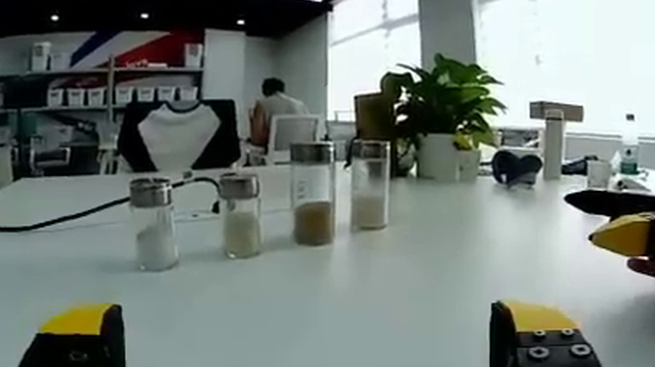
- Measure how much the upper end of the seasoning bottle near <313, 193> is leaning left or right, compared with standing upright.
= 3° left
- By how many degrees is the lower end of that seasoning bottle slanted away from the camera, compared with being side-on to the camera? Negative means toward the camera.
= 11
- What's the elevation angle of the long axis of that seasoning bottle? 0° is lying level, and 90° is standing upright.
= 87°
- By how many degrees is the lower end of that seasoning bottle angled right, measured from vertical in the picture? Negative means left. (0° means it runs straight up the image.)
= 3
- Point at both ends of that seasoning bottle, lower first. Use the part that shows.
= <315, 244> and <310, 142>
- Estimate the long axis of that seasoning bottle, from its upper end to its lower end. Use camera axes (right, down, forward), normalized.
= (0.04, 0.99, 0.16)
